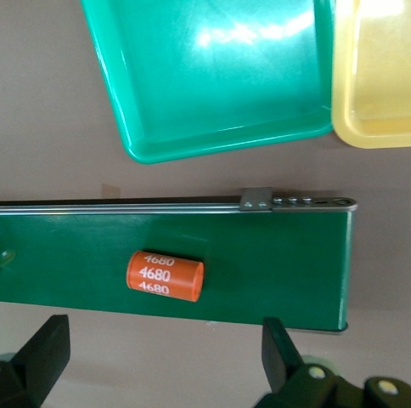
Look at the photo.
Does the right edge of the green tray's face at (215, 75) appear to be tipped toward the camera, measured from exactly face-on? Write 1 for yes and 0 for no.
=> 1
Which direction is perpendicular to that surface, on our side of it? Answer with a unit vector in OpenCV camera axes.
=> x=-0.22, y=0.38, z=-0.90
